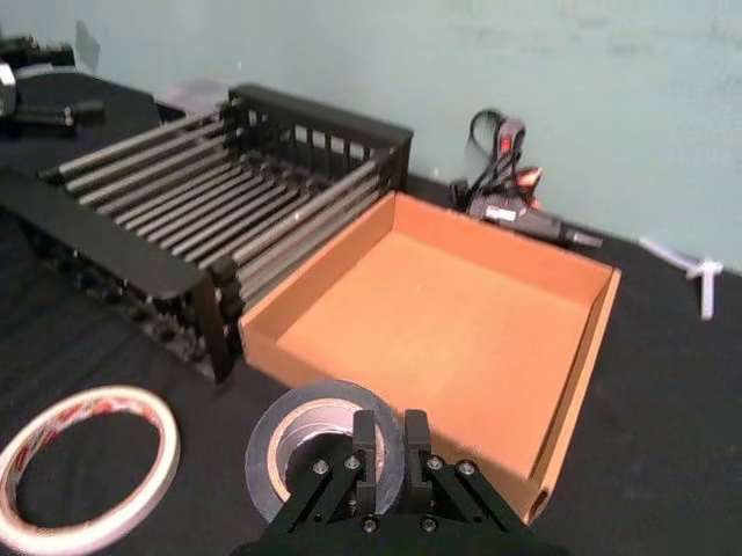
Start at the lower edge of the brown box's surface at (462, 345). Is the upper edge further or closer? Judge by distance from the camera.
Further.

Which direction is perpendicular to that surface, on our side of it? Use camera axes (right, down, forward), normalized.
(0.04, -0.76, -0.65)

